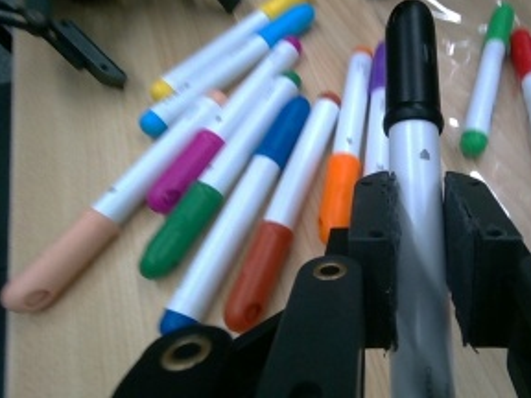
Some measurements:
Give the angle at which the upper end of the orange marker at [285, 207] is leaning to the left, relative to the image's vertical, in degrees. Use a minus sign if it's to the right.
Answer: -22
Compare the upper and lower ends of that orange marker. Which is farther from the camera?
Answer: the upper end
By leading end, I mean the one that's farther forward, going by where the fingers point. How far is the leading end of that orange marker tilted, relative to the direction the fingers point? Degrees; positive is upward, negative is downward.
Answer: 39
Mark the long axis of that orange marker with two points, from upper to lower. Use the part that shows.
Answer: [331, 94] and [234, 331]
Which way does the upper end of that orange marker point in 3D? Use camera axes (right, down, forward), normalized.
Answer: [0.36, -0.84, 0.40]
